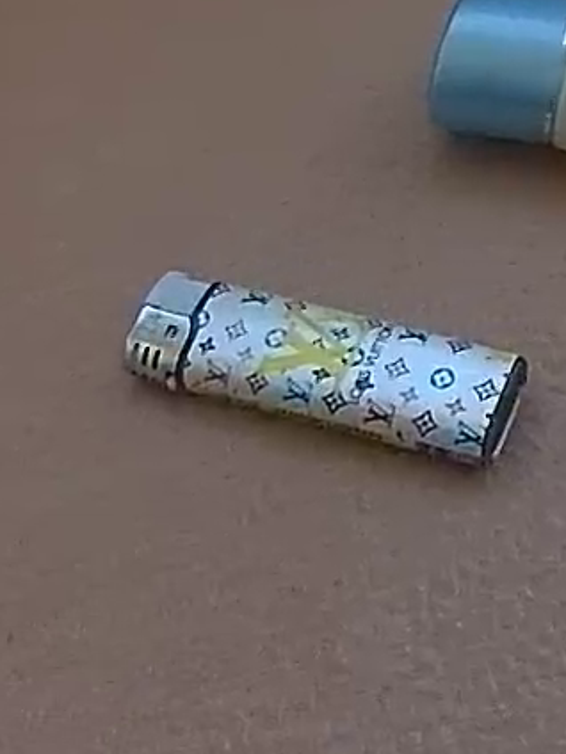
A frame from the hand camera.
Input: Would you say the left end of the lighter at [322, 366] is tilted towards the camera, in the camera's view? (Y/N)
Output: N
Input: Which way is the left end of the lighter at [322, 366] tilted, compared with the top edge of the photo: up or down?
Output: Up.
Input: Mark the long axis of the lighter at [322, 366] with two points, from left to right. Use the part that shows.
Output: [133, 315] and [512, 419]
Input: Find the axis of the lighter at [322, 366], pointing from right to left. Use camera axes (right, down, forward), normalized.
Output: (-0.86, -0.24, 0.44)
